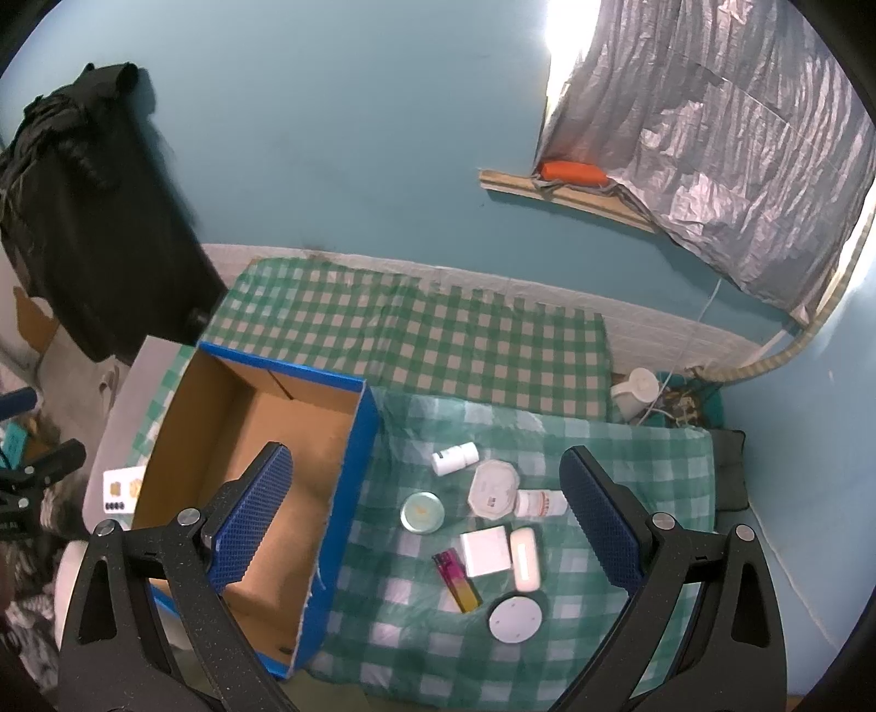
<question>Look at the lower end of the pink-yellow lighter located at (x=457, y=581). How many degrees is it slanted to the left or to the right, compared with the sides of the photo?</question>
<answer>Right by 28°.</answer>
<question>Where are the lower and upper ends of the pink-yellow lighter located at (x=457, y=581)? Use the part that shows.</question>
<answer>(x=473, y=610) and (x=441, y=552)</answer>
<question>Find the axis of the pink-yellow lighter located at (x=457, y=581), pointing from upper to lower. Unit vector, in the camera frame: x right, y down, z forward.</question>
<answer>[0.44, 0.79, -0.42]</answer>
